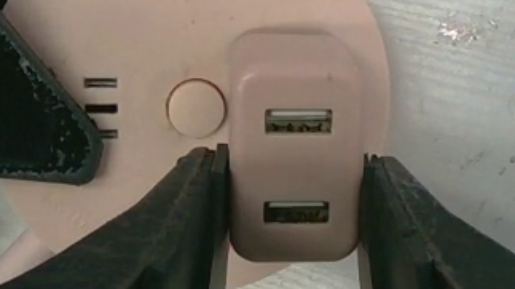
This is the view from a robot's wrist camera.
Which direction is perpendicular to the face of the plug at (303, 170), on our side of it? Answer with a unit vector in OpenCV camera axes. x=-0.03, y=0.26, z=-0.96
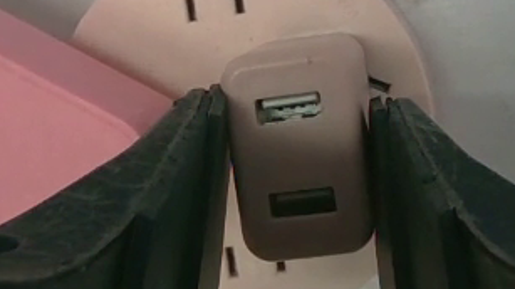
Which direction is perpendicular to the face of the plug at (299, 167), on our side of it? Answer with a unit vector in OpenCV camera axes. x=-0.16, y=0.27, z=-0.95
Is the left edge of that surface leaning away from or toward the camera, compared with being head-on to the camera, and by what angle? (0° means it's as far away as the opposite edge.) Away from the camera by 6°.
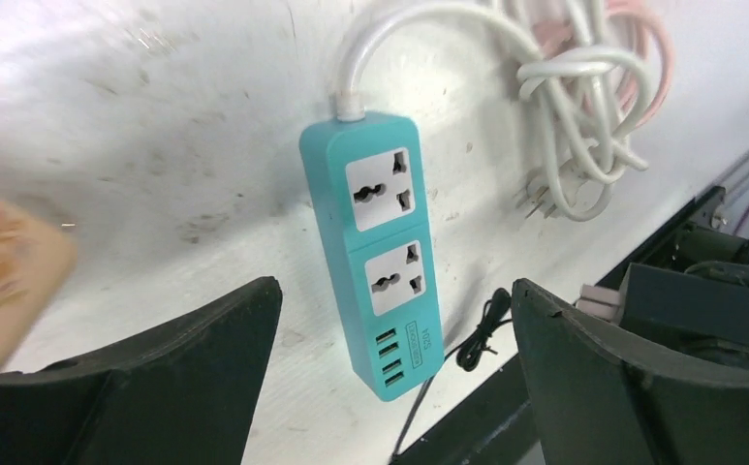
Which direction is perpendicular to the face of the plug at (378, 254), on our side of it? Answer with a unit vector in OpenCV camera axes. x=0.49, y=0.27, z=-0.83
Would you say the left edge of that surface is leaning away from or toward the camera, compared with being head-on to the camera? Toward the camera.
